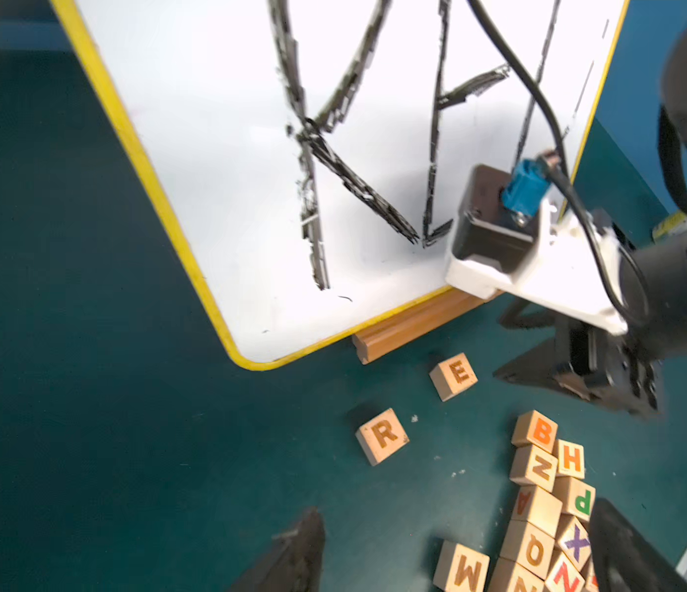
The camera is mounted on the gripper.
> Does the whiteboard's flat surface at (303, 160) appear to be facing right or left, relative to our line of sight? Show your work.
Normal (right, down, forward): x=0.40, y=0.53, z=-0.75
Result: right
